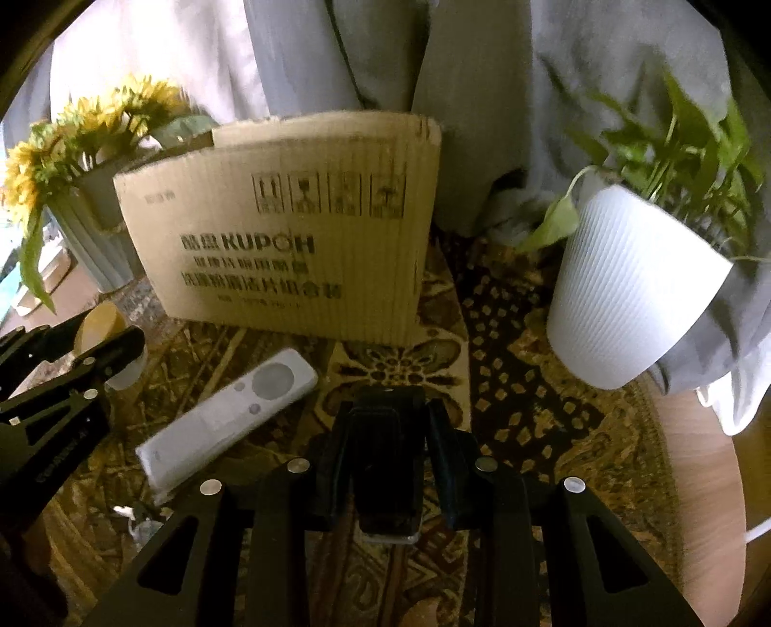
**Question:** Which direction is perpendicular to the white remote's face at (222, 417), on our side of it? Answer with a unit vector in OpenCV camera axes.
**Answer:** x=0.08, y=-0.71, z=-0.70

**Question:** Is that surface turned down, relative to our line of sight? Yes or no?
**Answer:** No.

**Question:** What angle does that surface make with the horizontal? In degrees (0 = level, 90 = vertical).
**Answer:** 2°.

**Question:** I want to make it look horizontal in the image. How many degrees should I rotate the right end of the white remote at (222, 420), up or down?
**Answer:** Turn it down by 35°.

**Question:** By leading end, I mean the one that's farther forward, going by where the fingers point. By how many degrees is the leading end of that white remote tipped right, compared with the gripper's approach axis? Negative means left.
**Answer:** 47

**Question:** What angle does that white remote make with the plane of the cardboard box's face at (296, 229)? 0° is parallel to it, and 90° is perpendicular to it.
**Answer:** 52°.

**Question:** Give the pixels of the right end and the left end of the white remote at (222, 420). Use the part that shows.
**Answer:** (308, 361) and (139, 480)

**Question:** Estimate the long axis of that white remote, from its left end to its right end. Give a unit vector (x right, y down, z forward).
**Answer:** x=0.70, y=-0.46, z=0.55

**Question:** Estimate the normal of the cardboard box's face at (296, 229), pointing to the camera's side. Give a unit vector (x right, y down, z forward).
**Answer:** x=-0.11, y=0.70, z=-0.71

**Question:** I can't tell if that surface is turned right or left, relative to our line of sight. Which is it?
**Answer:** Left.

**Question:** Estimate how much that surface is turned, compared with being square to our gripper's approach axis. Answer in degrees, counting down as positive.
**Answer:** 33

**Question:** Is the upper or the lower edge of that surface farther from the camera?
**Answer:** The lower edge.

